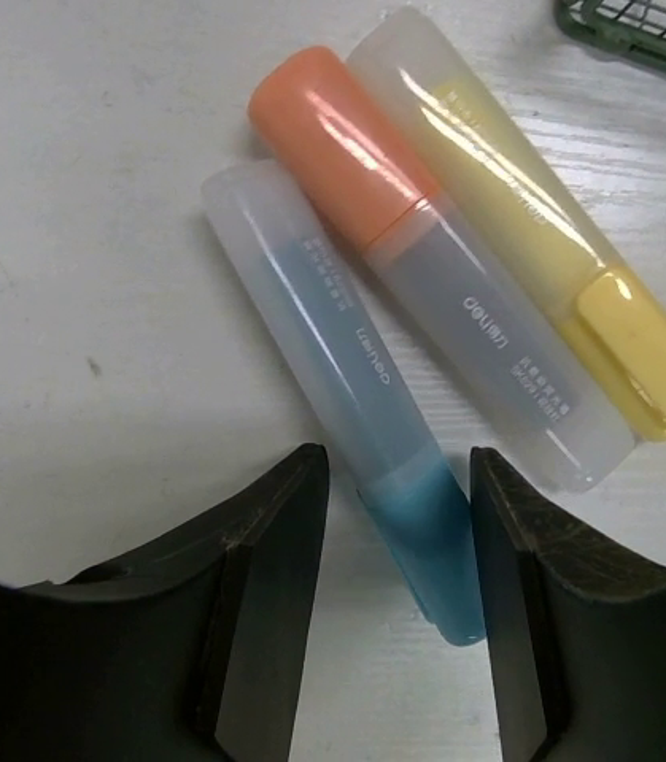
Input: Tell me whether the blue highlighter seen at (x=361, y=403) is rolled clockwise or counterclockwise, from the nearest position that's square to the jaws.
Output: Counterclockwise.
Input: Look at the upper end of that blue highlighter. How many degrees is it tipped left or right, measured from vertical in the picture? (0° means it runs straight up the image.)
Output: 27° left.
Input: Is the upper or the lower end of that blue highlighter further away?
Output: The lower end.
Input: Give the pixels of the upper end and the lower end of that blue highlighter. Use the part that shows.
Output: (x=240, y=163) and (x=482, y=639)
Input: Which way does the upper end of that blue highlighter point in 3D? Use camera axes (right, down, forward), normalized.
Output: [-0.45, -0.89, -0.08]
